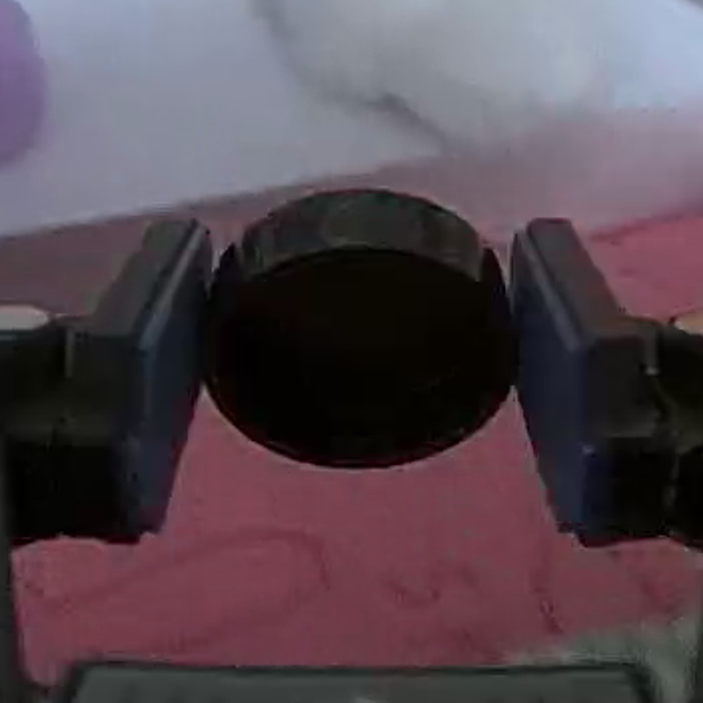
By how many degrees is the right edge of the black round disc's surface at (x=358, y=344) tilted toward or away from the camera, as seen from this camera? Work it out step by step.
Normal (right, down, forward): x=0.00, y=0.47, z=-0.88
Result: 1 degree away
